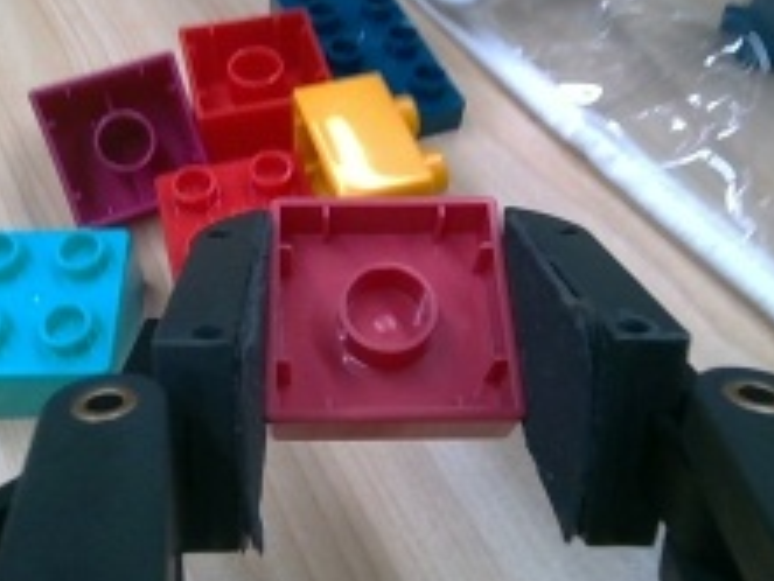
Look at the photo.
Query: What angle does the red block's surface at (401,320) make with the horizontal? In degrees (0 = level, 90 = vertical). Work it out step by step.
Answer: Normal (right, down, forward): x=0.09, y=-0.46, z=-0.89
Up: x=0.08, y=-0.52, z=-0.85
Result: 5 degrees.
